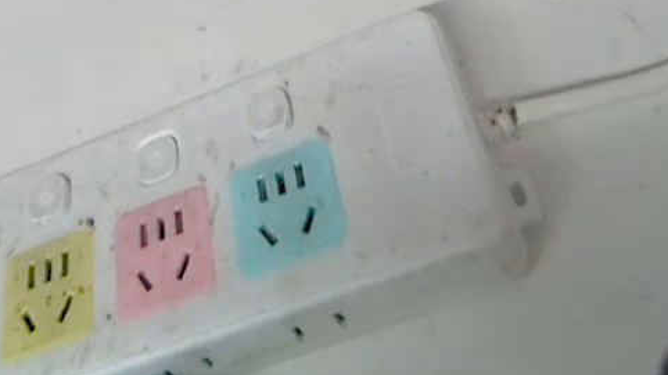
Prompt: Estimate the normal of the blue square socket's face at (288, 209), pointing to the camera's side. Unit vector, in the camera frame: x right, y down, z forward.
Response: (-0.34, -0.45, -0.83)

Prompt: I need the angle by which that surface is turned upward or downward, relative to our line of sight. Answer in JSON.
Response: {"direction": "up", "degrees": 28}

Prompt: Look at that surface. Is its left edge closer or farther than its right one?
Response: Farther

